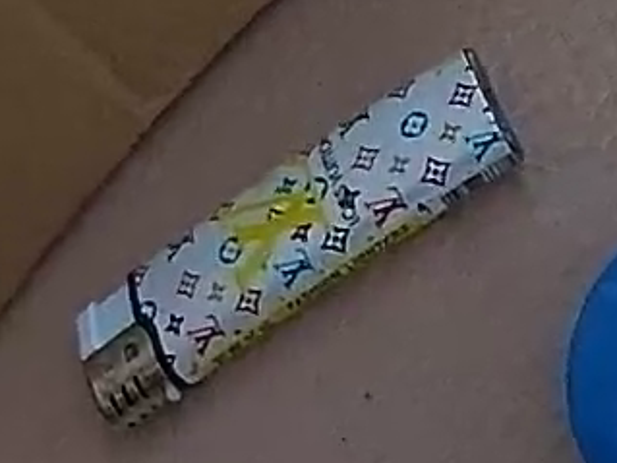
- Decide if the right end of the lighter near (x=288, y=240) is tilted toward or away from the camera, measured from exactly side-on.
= toward
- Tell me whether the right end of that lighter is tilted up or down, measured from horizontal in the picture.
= up
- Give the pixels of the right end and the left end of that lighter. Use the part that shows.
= (x=497, y=96) and (x=92, y=395)
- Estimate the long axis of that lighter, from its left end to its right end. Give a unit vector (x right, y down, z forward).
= x=0.81, y=-0.54, z=-0.24
